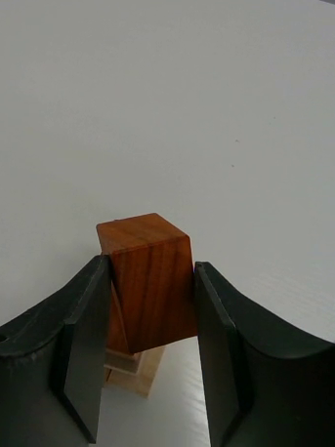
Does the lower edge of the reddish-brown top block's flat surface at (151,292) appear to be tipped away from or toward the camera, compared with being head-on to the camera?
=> Away.
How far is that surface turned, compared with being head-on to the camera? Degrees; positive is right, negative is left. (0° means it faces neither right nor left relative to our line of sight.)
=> 15
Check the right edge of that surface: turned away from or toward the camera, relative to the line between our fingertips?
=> Away.
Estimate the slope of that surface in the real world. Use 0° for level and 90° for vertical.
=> 41°.
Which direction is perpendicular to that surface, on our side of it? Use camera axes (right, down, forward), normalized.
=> x=0.28, y=0.23, z=-0.93
